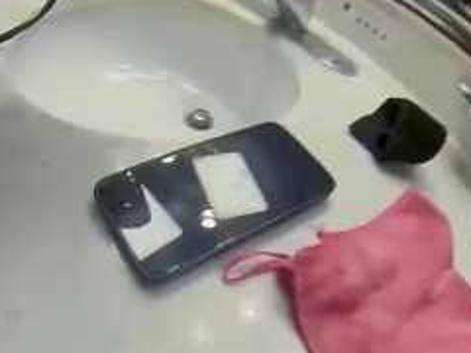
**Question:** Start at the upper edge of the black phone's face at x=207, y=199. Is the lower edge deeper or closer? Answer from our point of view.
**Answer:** Closer.

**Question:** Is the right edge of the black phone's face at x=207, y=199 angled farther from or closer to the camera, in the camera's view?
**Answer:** Farther.

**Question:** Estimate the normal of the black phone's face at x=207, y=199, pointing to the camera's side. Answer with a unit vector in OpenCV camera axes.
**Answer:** (0.25, -0.65, -0.72)

